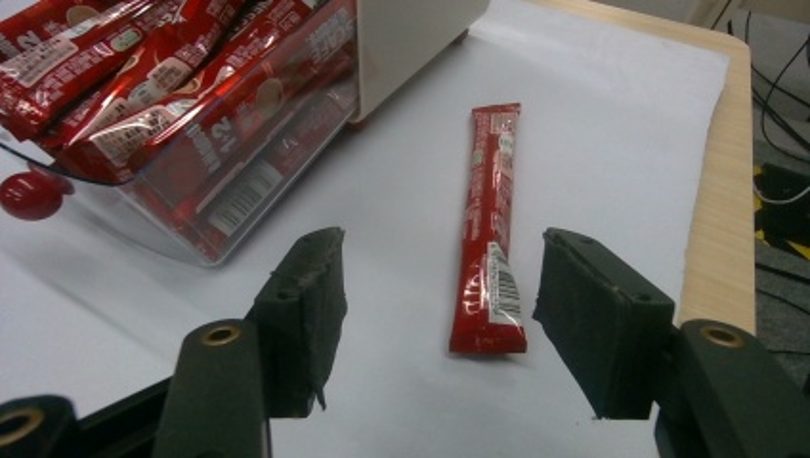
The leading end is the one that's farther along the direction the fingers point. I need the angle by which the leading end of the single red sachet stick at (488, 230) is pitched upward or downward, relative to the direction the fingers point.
33° up.
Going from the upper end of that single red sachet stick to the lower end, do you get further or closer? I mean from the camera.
Closer.
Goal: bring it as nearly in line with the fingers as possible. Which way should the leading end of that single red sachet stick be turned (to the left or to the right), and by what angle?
Turn it 10° left.
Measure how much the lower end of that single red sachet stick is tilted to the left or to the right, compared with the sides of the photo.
2° left.
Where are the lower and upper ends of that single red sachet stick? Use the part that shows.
(483, 355) and (492, 104)
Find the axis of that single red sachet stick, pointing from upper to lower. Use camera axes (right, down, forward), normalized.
[-0.15, 0.76, -0.63]
